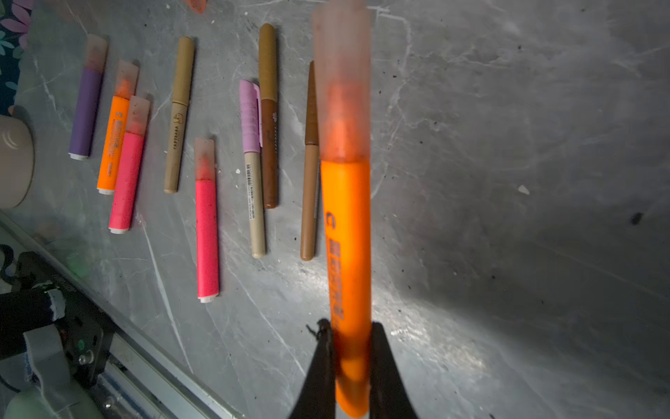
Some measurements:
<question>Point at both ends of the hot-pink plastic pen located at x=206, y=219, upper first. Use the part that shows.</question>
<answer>x=203, y=138 and x=208, y=302</answer>
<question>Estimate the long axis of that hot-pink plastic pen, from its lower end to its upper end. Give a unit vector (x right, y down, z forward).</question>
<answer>x=-0.08, y=-1.00, z=0.06</answer>
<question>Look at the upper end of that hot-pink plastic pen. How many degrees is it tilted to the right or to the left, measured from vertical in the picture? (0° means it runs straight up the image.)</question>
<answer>left by 2°</answer>
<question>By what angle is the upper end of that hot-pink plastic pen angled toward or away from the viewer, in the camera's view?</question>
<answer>away by 3°</answer>
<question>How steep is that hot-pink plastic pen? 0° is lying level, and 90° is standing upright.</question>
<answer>1°</answer>
